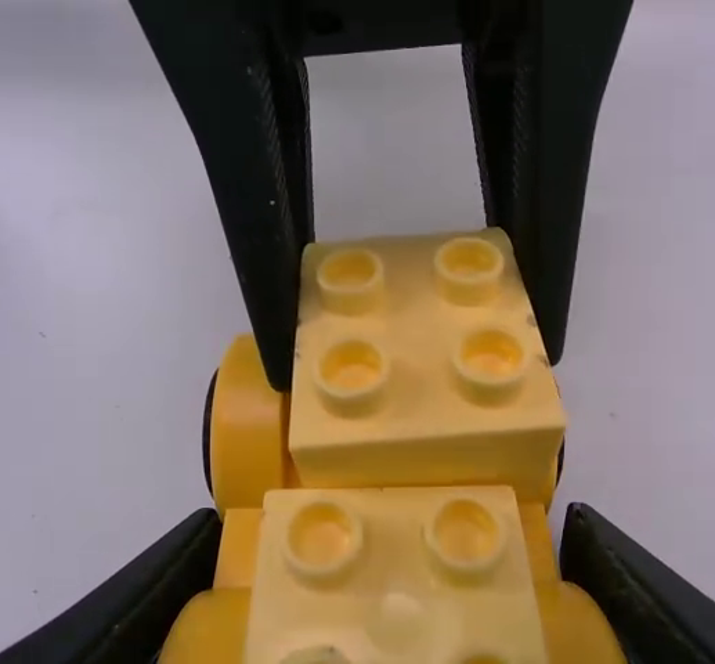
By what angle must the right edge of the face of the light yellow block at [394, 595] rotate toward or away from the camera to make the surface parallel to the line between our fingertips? Turn it 1° away from the camera
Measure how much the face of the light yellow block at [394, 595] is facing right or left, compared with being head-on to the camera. 1° left
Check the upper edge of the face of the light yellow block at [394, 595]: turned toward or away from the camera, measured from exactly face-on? Away from the camera
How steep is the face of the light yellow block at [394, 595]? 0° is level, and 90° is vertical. 2°
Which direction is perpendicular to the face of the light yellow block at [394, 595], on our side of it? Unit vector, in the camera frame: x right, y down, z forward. x=-0.07, y=-0.65, z=-0.76
